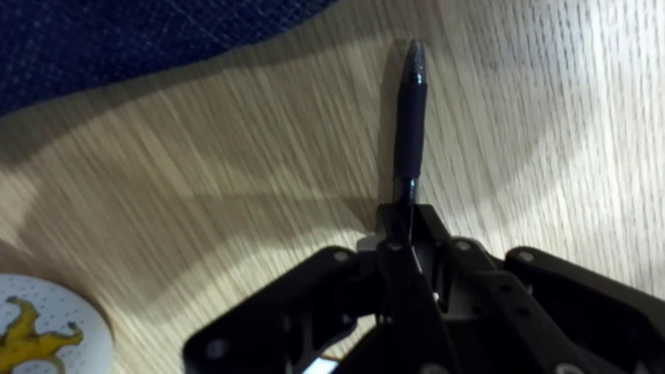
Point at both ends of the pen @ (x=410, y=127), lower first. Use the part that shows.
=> (x=403, y=207) and (x=416, y=40)
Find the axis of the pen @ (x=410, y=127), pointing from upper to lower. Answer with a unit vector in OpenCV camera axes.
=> x=-0.01, y=0.95, z=0.32
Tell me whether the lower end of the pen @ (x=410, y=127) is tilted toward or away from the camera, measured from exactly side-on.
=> Away
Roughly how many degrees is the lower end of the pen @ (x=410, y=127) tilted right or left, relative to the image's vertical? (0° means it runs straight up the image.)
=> 5 degrees left
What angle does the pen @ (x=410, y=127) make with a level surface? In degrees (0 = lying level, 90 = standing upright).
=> 2 degrees
